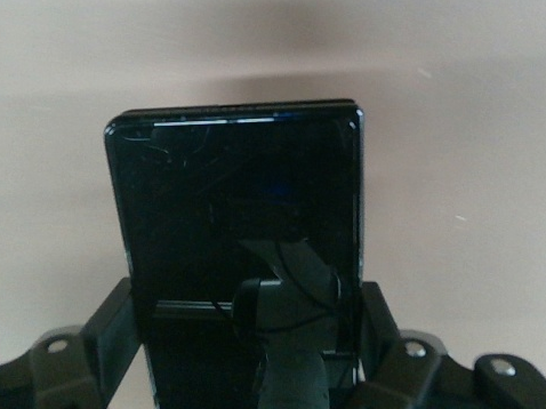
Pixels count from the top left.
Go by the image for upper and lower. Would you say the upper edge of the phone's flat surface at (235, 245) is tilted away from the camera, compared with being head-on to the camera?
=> no
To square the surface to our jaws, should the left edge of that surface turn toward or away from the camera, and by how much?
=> turn it 2° toward the camera
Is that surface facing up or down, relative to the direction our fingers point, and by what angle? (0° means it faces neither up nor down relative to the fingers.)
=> 9° down
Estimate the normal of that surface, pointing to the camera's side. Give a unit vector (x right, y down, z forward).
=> (-0.05, 0.41, -0.91)
